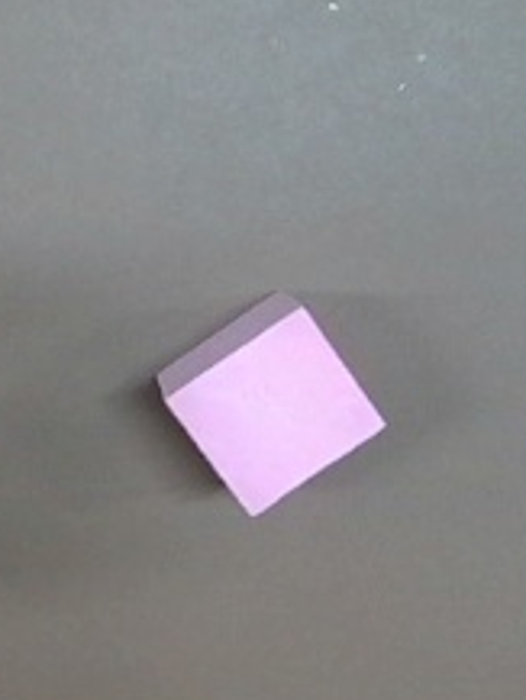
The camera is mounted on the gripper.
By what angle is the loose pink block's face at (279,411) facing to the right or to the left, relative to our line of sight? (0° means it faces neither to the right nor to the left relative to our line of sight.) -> 7° to the right
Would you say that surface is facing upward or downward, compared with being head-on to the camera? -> downward
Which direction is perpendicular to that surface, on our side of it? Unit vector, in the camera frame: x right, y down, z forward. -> (0.11, 0.13, -0.99)
